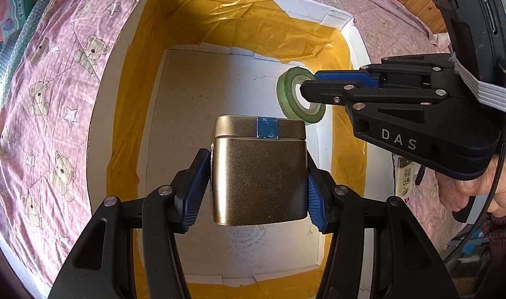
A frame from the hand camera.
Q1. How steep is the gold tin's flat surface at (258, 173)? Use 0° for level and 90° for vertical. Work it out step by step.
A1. Normal (right, down, forward): [0.24, -0.07, -0.97]
Up: [0.24, -0.11, -0.96]
Result: 2°.

